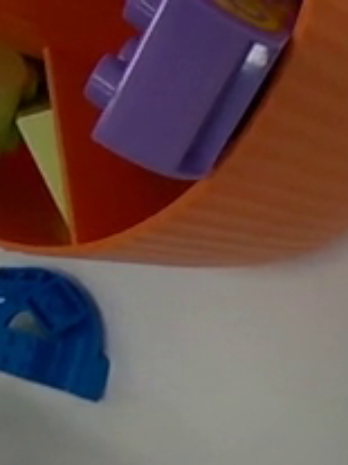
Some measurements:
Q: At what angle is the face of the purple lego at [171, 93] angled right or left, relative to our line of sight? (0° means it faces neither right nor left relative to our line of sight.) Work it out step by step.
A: Normal (right, down, forward): x=0.26, y=0.50, z=-0.83
Result: 16 deg right
